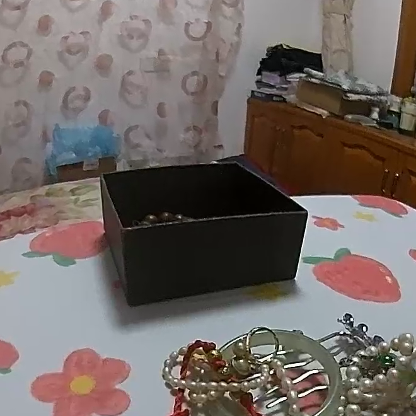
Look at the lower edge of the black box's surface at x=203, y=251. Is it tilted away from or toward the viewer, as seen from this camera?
away
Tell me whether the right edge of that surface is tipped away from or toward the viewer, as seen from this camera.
away
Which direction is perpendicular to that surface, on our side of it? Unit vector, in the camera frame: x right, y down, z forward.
(0.34, 0.38, -0.86)
